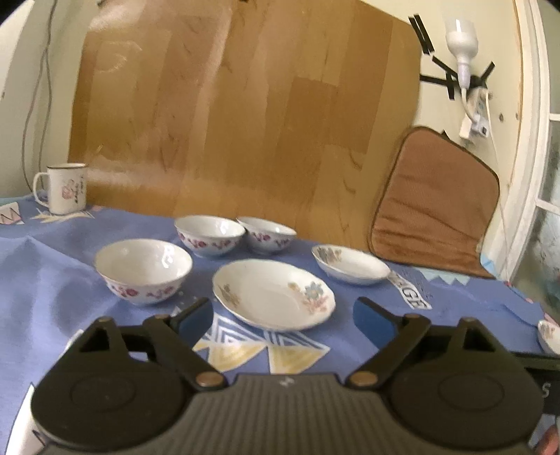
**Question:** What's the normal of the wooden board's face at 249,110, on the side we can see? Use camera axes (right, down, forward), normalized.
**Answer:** (0.06, 0.32, -0.95)

